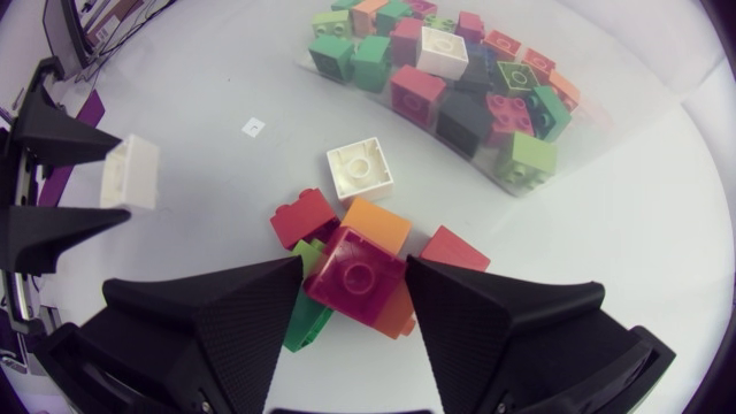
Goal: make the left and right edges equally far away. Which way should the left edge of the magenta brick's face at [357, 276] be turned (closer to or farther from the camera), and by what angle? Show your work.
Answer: Normal (right, down, forward): x=0.23, y=-0.24, z=-0.94
Result: Turn it 11 degrees farther from the camera.
